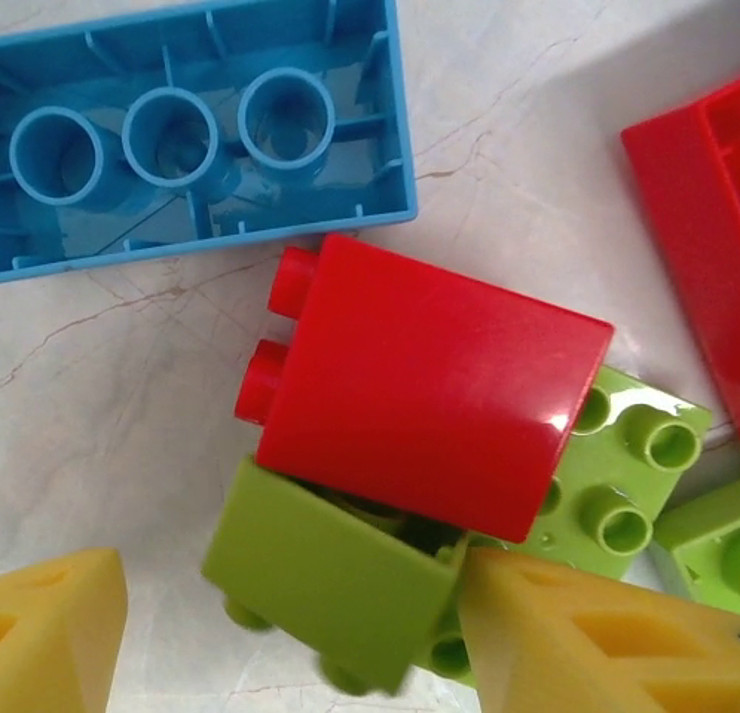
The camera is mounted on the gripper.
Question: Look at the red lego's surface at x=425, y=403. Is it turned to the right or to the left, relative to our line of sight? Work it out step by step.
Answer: Normal (right, down, forward): x=0.10, y=0.18, z=-0.98
Result: To the right

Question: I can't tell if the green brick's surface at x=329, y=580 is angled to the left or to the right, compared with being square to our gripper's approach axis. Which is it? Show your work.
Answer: Normal (right, down, forward): x=-0.05, y=0.17, z=-0.98
Fingers: x=-0.13, y=-0.44, z=0.89
Result: To the left

